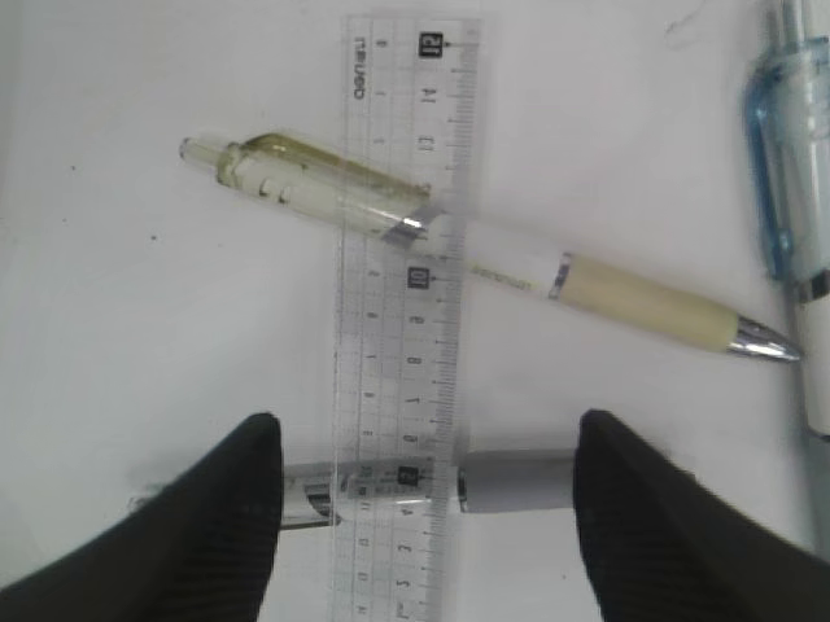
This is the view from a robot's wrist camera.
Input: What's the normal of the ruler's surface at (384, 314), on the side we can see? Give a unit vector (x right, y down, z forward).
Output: (-0.19, 0.25, -0.95)
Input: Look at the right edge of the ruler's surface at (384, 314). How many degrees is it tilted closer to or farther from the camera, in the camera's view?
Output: closer by 14 deg
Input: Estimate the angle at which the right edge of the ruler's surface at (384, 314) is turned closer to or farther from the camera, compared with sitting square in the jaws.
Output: closer by 10 deg
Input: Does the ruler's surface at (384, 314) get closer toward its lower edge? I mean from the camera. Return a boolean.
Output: false
